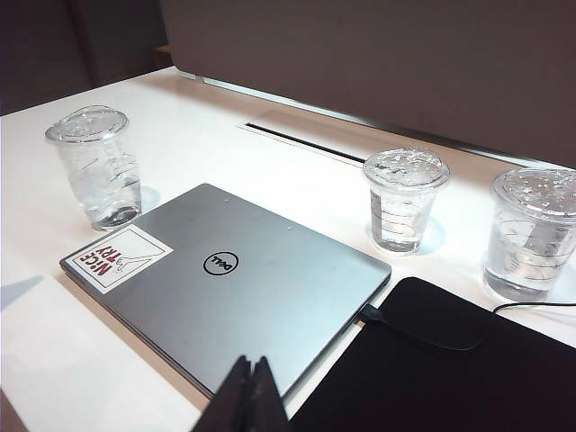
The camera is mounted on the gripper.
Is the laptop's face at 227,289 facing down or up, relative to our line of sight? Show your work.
Normal (right, down, forward): (-0.05, -0.81, -0.58)
Result: Up.
